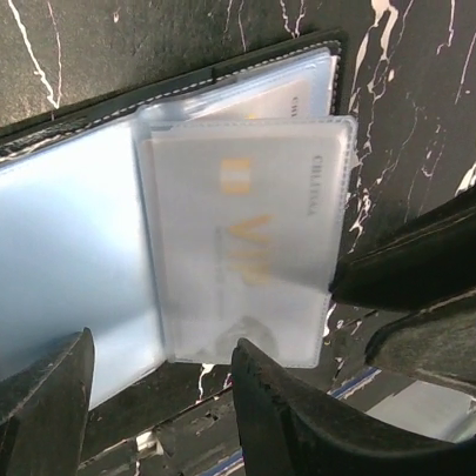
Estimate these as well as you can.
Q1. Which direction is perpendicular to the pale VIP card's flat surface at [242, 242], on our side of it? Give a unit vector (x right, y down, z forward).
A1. (-0.01, 0.49, -0.87)

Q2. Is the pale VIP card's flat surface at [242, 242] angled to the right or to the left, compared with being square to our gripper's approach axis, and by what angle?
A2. 8 degrees left

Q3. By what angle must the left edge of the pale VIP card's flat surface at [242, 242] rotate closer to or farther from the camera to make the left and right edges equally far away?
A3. 0 degrees

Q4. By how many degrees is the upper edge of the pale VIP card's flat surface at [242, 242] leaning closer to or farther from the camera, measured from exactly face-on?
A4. 30 degrees closer

